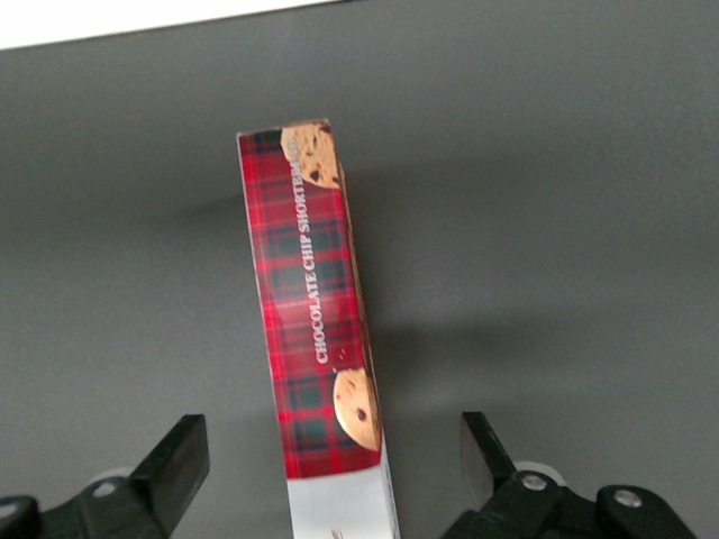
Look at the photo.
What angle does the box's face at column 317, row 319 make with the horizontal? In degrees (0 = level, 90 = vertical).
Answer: 5°.
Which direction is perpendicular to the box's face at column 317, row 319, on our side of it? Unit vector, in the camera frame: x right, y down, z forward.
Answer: [-0.01, 0.00, -1.00]
